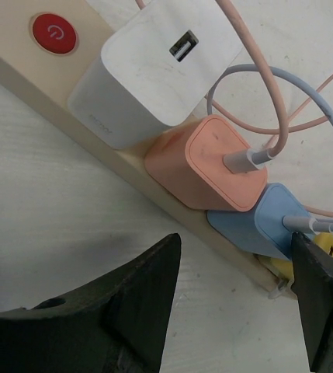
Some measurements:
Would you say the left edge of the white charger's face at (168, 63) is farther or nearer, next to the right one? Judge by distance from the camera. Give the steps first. Normal (right, down, forward): (0.34, 0.07, -0.94)
Result: Nearer
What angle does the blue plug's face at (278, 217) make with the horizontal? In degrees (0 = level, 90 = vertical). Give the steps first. Normal (right, down, forward): (0.29, 0.04, -0.96)
Up: (0.37, 0.03, -0.93)
Result: 5°
